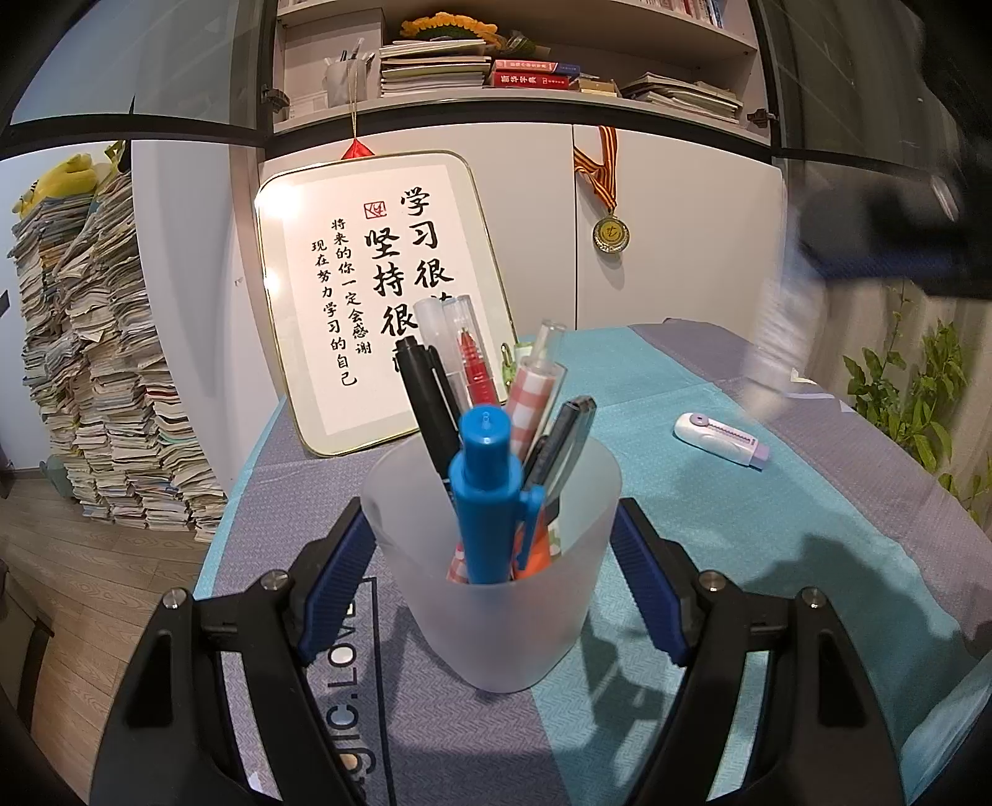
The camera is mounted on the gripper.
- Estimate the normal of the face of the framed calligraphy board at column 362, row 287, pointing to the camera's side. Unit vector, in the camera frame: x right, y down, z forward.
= x=0.39, y=0.01, z=-0.92
